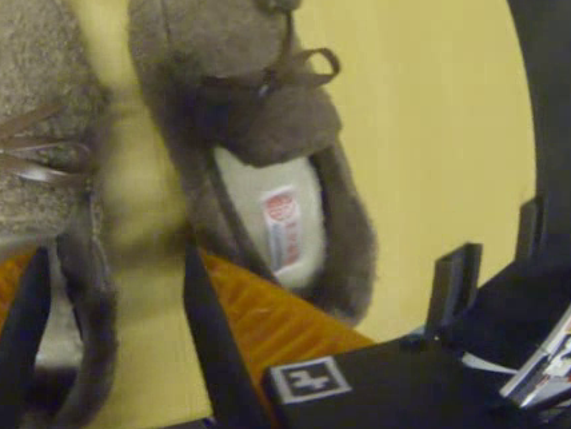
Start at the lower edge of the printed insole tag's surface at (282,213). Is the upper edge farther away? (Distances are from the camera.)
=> No.
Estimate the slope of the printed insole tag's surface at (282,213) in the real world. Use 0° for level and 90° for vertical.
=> 5°.
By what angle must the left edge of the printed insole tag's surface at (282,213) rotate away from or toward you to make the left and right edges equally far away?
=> Turn it away from me by 36°.
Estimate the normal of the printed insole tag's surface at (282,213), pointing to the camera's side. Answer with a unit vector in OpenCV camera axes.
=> x=0.58, y=0.19, z=-0.79
